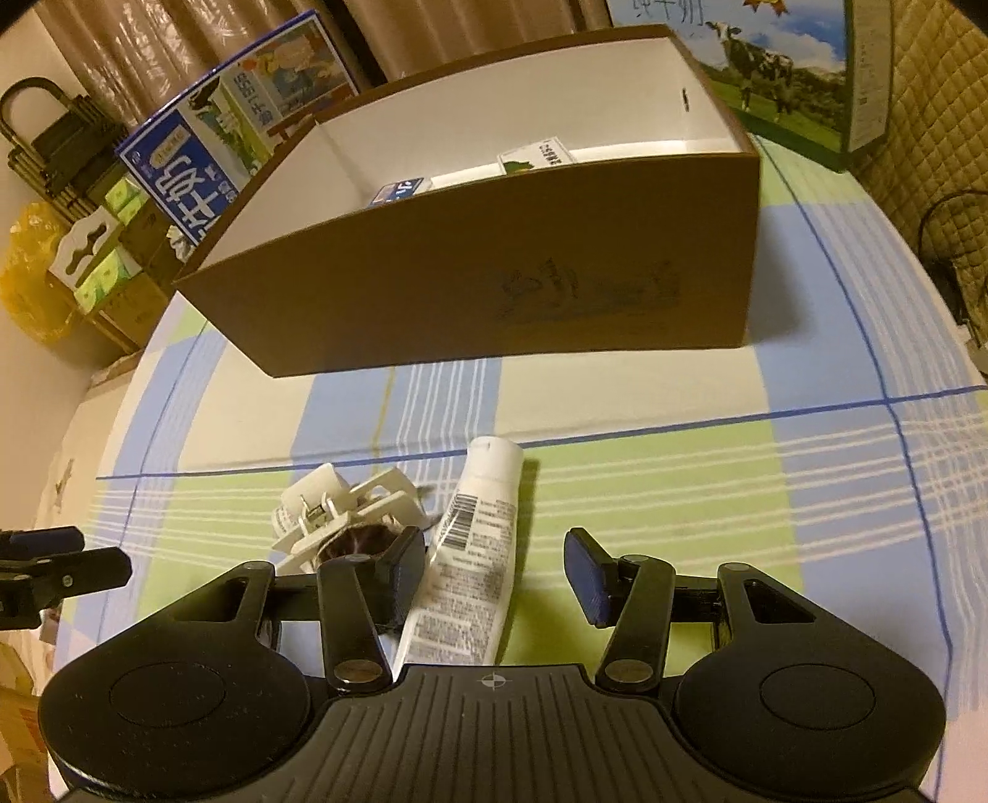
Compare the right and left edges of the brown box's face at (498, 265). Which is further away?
the left edge

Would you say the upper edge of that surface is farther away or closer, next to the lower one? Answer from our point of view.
closer

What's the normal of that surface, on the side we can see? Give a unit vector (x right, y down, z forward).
[-0.15, 0.86, -0.49]

